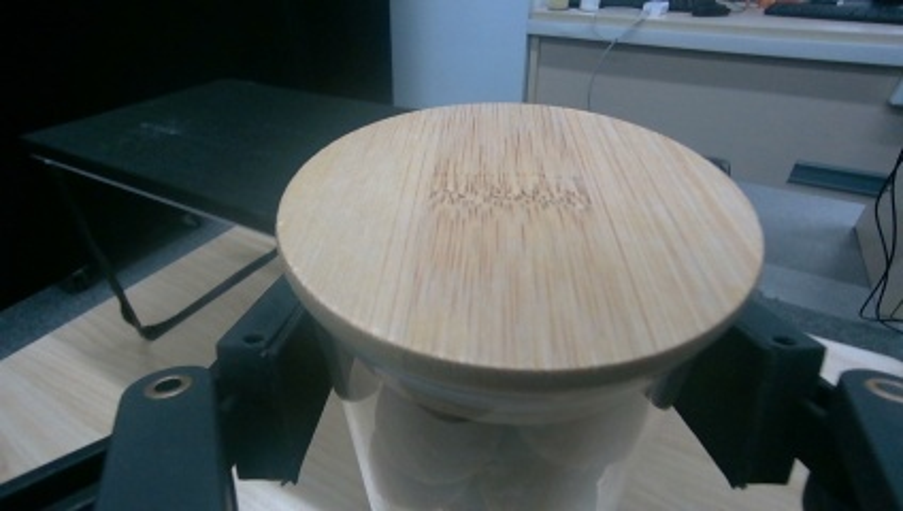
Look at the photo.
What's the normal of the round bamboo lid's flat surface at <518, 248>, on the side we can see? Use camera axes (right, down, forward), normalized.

[0.01, -0.77, -0.64]

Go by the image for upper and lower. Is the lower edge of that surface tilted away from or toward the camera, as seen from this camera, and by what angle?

toward the camera by 52°

